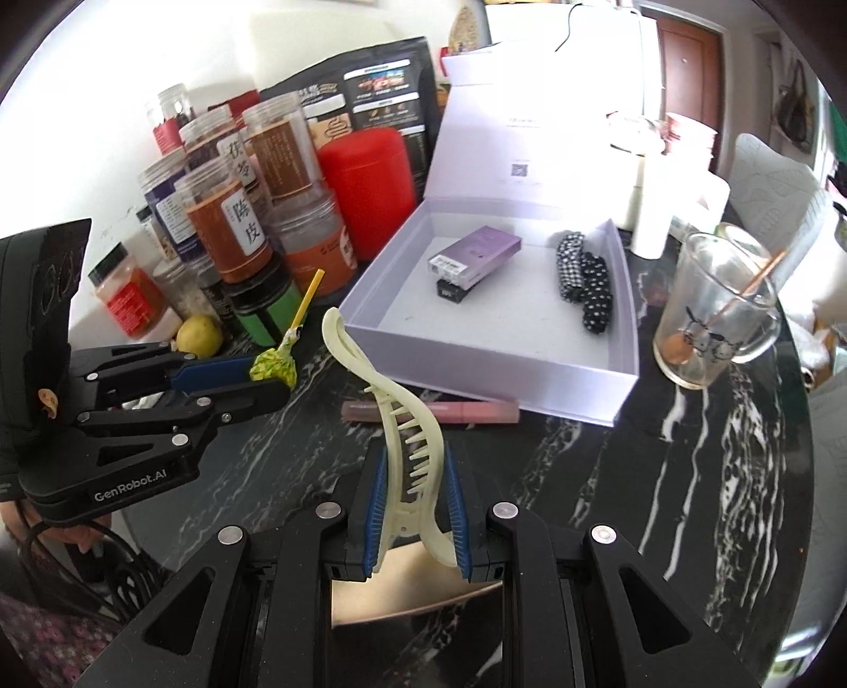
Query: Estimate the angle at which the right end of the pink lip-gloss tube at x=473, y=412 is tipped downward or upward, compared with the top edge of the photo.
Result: 1 degree up.
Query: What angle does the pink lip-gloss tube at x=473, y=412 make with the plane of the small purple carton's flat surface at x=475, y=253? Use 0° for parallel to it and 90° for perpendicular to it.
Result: 0 degrees.
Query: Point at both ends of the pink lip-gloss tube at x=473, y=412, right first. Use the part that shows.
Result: x=520, y=411 and x=426, y=413
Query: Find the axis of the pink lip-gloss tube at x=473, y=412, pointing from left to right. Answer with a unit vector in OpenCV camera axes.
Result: (0.98, -0.04, -0.18)
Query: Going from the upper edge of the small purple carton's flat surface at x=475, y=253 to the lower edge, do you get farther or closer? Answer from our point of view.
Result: Closer.
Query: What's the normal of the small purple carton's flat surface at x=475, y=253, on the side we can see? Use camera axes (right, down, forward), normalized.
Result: (-0.16, -0.65, -0.74)
